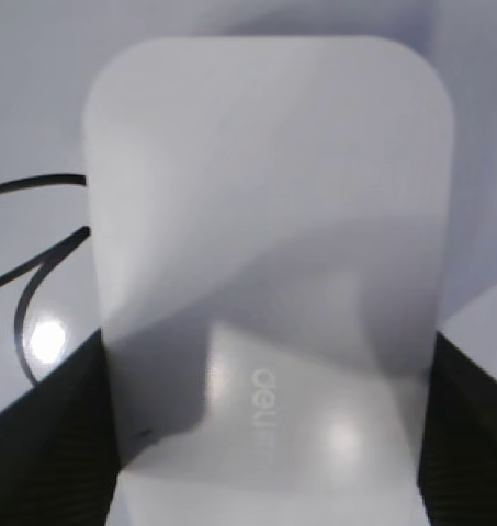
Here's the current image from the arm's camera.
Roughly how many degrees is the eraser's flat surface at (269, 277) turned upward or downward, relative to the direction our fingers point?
8° up
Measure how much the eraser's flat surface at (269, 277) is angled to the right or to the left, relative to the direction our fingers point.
3° left
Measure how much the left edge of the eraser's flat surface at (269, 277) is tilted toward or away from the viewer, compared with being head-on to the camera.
1° away
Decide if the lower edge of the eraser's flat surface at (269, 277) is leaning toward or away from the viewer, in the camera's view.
away
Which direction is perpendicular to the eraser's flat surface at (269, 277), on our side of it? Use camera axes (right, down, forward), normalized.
(-0.06, 0.32, -0.94)
